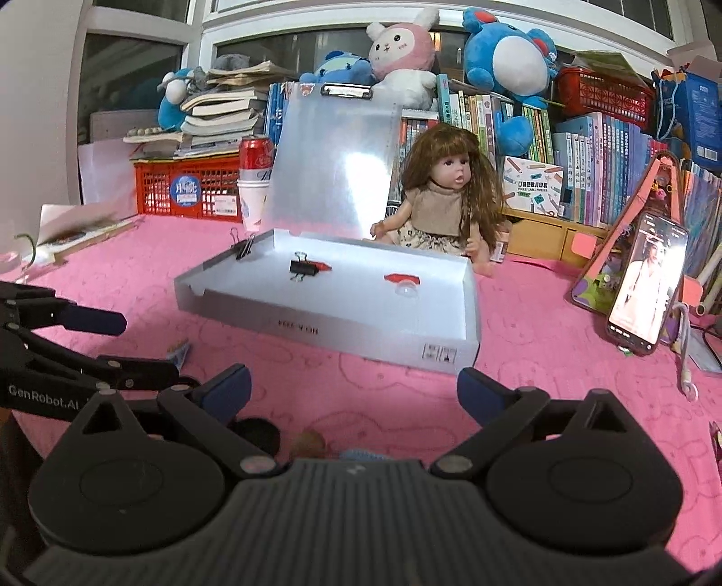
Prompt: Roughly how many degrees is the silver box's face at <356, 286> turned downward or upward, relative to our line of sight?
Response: Upward by 64 degrees.

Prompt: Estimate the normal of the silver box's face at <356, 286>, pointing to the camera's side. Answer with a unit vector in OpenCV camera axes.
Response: [0.07, -0.88, -0.46]

